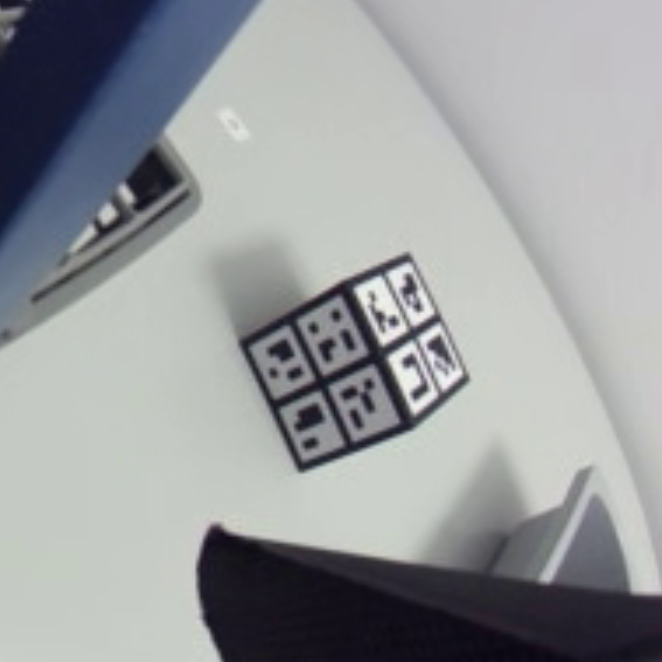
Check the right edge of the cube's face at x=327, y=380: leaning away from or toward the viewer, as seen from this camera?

toward

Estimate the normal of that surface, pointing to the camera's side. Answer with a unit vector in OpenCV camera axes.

x=-0.49, y=0.24, z=-0.84

